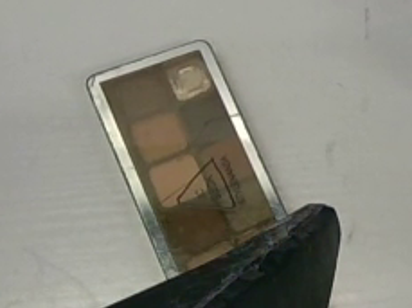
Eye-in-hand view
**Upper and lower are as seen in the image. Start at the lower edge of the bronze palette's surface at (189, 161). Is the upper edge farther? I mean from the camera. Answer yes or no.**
Yes.

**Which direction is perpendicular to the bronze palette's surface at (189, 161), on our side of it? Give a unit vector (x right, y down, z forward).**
x=-0.12, y=-0.29, z=-0.95

